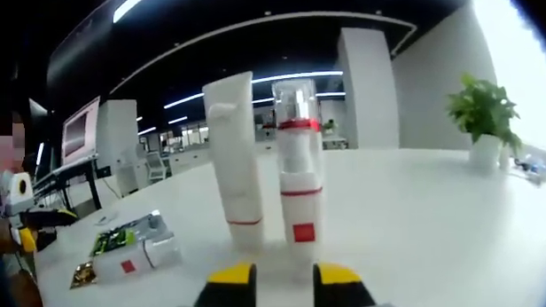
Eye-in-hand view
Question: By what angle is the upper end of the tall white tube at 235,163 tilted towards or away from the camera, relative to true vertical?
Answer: 3° away from the camera

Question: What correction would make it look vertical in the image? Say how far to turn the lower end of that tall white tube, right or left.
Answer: Turn it 7° left

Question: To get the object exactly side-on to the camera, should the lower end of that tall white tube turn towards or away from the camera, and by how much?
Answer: Turn it 7° towards the camera

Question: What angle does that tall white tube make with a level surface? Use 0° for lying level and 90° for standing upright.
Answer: 87°

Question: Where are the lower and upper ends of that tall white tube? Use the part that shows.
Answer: 250,253 and 227,74

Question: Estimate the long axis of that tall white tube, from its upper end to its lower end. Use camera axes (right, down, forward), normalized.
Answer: (0.10, 0.99, 0.06)

